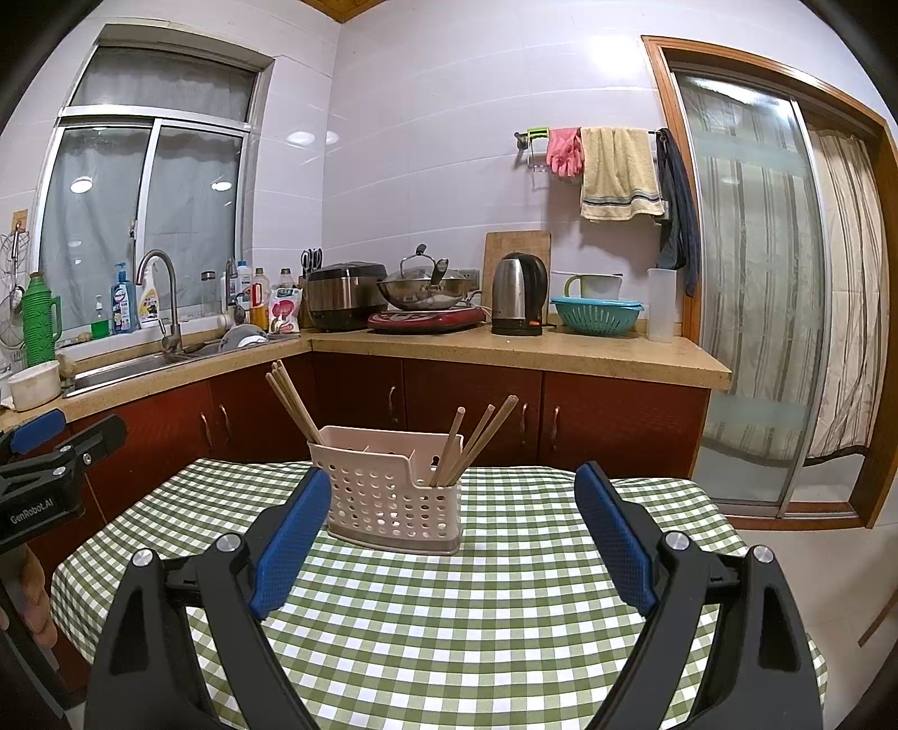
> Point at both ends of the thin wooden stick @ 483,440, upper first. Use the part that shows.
516,396 and 448,483
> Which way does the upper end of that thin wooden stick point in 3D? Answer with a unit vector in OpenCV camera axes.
[0.42, -0.74, -0.52]
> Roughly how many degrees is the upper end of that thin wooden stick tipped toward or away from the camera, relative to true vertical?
21 deg toward the camera
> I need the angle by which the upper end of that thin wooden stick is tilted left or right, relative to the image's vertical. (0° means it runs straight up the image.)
38 deg right
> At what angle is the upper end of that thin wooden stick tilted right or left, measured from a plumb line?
30 deg right
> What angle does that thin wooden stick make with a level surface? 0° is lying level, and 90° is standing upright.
56 deg
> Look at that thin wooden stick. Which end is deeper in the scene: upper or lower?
the lower end
